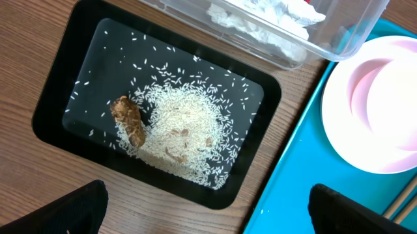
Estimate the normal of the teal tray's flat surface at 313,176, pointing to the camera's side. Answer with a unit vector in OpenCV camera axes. (0.02, 0.09, -1.00)
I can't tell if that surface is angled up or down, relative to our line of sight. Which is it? Down
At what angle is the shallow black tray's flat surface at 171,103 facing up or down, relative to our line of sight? 1 degree down
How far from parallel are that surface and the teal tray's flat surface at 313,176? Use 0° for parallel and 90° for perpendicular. 0 degrees
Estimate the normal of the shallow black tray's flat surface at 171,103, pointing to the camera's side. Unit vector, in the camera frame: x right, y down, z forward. (0.03, 0.09, -1.00)
